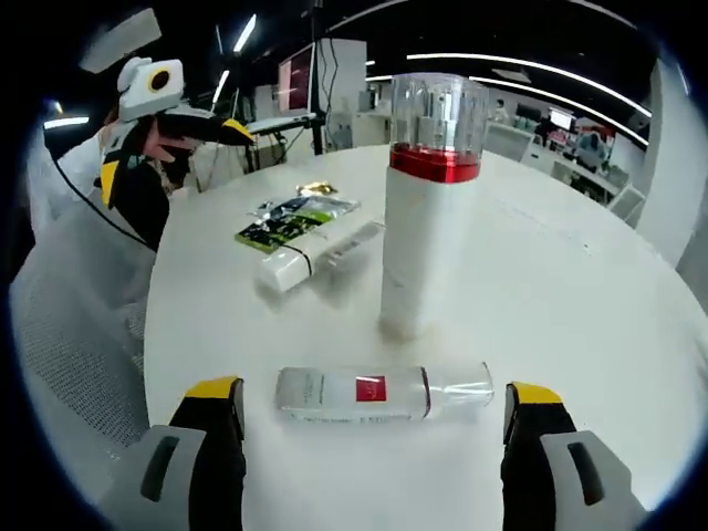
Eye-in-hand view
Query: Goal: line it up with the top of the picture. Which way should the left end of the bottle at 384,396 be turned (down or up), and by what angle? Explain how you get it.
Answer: Ends: left 275,390; right 492,384
Result: Turn it up by 1°.
